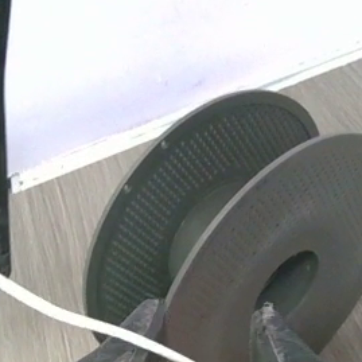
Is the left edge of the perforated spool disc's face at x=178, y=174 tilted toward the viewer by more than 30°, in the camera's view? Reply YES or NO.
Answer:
YES
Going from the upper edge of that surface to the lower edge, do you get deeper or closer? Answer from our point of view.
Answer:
deeper
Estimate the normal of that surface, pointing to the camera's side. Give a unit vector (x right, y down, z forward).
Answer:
(0.61, 0.37, -0.71)
